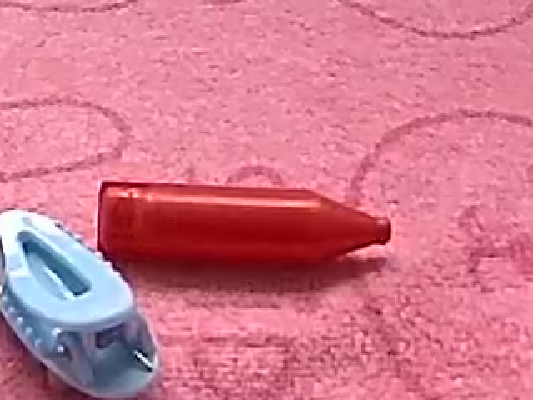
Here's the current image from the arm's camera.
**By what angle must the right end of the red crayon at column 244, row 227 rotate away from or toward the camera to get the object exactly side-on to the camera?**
turn it toward the camera by 5°

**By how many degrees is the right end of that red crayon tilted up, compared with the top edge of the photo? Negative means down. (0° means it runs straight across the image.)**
-2

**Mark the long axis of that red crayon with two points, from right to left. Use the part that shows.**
column 390, row 231 and column 97, row 222

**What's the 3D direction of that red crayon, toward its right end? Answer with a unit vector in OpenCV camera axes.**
x=0.99, y=0.03, z=0.10

